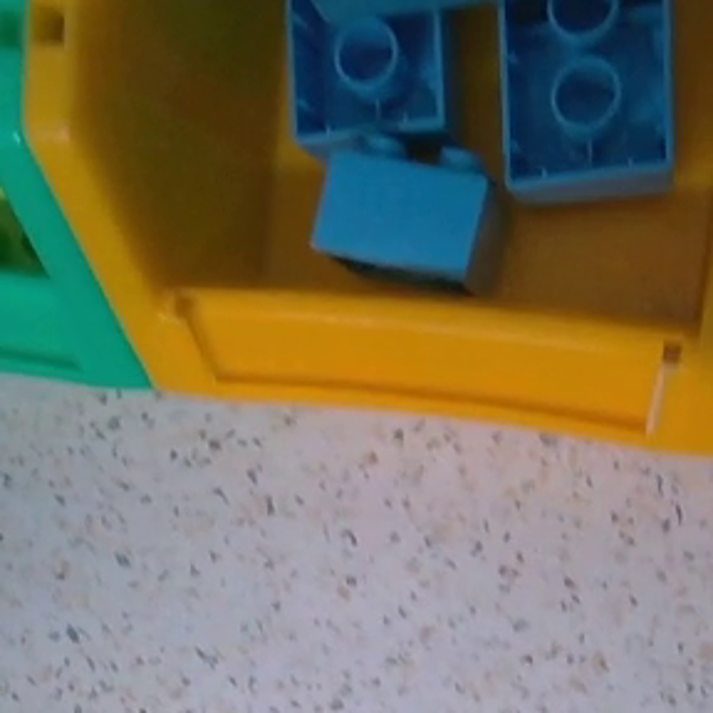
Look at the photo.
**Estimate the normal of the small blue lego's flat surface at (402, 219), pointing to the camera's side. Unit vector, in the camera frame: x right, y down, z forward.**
[-0.24, -0.11, -0.96]

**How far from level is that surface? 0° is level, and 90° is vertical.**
5°

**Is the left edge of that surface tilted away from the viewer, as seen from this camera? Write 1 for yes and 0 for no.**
1

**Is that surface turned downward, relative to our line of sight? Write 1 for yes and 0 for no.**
0

